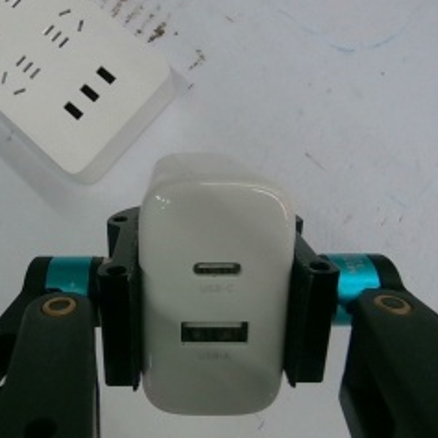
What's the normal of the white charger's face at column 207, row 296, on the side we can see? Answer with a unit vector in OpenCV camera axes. x=0.11, y=0.23, z=-0.97
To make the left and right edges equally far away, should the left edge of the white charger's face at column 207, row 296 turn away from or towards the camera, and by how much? Turn it away from the camera by 5°.
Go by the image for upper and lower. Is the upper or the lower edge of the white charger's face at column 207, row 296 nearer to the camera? Upper.
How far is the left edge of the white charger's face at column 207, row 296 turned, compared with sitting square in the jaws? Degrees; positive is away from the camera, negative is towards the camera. 2
